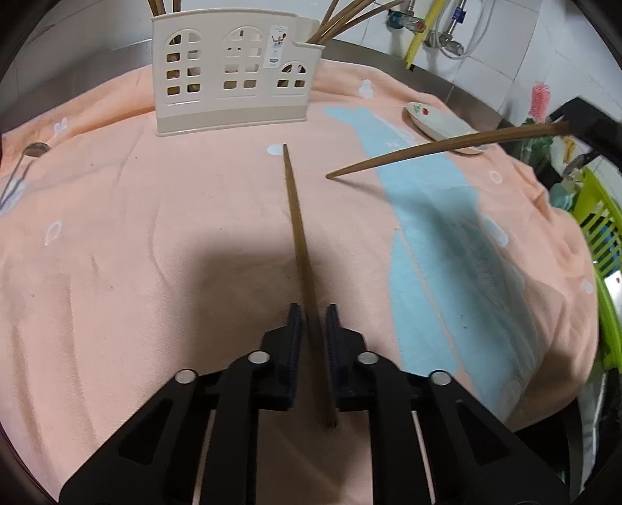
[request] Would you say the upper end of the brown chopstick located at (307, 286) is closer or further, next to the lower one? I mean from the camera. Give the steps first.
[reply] Ends: upper (285, 144); lower (331, 427)
Axis, lower to upper (right, down, forward): x=-0.15, y=-0.81, z=0.56
Result: further
